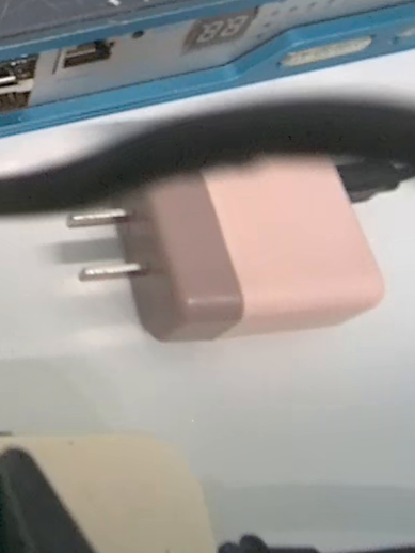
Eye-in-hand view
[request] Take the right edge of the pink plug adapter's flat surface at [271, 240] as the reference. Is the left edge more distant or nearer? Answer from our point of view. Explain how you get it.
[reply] Normal (right, down, forward): x=0.37, y=-0.31, z=-0.87
Result: Nearer.
